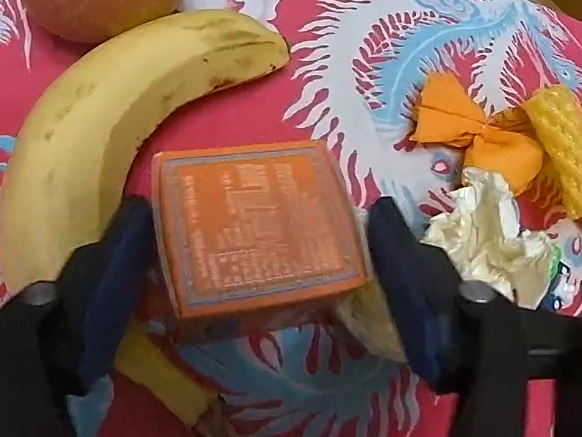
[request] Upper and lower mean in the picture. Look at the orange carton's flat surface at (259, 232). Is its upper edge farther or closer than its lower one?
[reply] farther
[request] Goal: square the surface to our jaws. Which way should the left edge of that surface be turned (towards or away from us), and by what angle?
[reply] turn it 8° away from us
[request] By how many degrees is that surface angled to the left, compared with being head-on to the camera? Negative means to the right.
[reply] -9
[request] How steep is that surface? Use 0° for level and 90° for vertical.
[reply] 3°
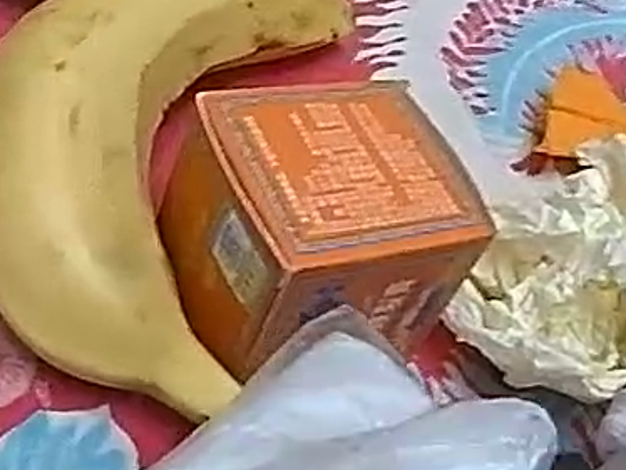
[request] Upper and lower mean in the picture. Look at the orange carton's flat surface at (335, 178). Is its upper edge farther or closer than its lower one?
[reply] farther
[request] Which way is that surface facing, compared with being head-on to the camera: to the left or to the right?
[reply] right
